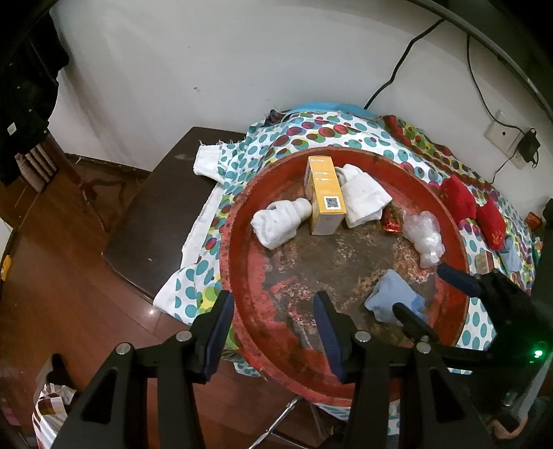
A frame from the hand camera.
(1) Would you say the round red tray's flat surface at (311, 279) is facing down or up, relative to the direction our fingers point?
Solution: Up
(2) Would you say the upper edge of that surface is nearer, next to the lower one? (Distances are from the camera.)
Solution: No
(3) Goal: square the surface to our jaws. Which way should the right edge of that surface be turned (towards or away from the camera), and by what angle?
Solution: 0 deg
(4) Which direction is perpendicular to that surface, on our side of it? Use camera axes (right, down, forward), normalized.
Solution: x=0.03, y=-0.50, z=-0.87
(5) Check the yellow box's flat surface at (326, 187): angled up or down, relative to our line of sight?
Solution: Up
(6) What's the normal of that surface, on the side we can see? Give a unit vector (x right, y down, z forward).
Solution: x=0.01, y=-0.48, z=-0.88
